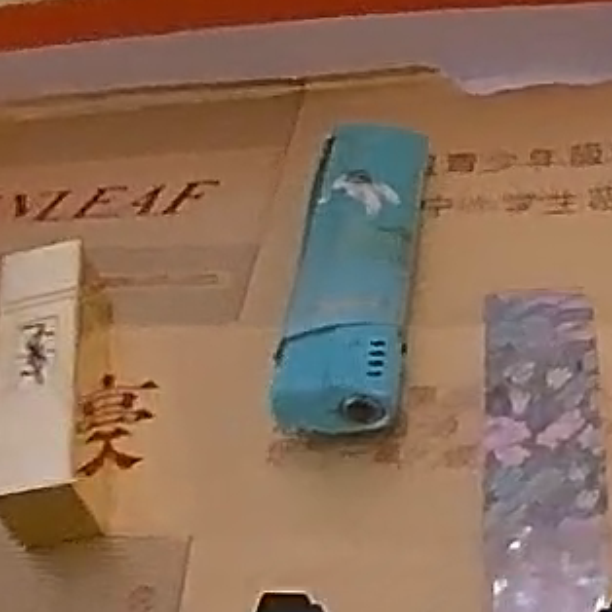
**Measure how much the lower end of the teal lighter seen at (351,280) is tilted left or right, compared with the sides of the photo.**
10 deg left

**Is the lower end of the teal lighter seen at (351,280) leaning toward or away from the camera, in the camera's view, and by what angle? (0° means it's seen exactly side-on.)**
47 deg toward

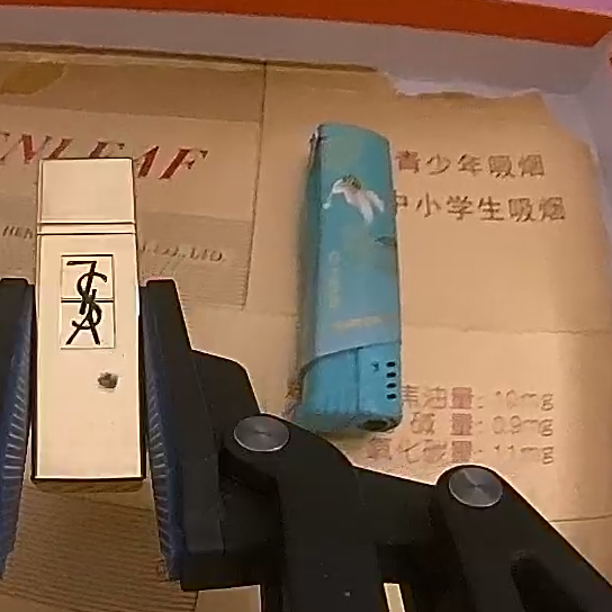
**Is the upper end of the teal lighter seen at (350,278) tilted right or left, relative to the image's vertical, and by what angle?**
1 deg left

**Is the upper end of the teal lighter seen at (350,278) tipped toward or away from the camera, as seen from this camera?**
away

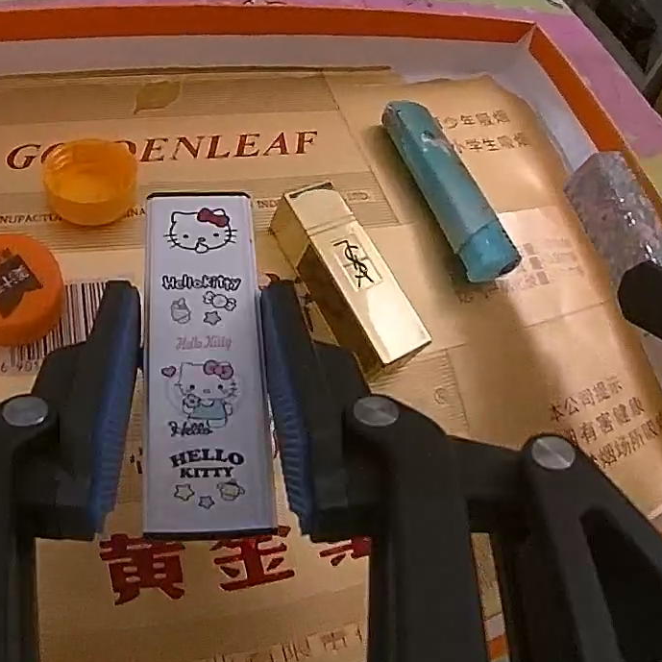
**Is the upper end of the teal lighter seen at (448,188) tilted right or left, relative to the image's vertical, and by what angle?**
30 deg left

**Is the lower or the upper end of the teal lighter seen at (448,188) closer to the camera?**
lower

